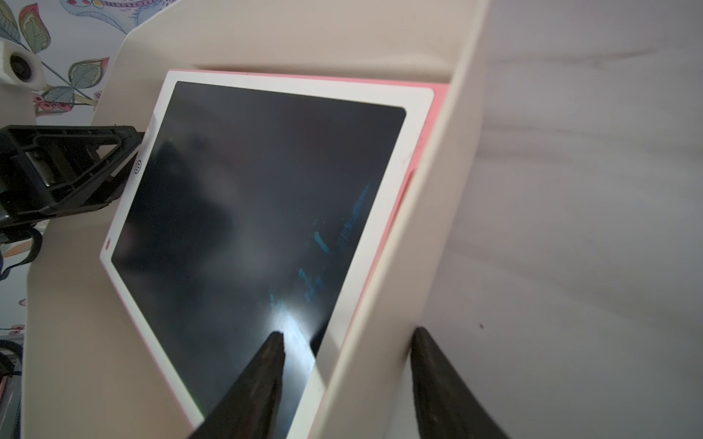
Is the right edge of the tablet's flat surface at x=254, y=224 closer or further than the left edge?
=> Closer.
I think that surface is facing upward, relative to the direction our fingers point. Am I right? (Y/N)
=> Y
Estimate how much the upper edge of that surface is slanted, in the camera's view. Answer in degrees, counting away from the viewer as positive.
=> 8
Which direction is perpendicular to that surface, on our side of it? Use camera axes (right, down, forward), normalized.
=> [-0.47, -0.10, -0.88]
